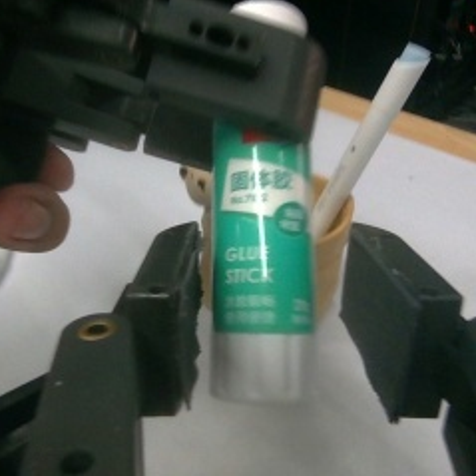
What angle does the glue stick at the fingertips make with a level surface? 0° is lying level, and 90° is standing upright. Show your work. Ends: lower (258,401); upper (261,123)
Axis, upper to lower (right, down, forward): x=-0.02, y=0.99, z=-0.15
Up: x=-0.03, y=-0.77, z=-0.64
Result: 41 deg
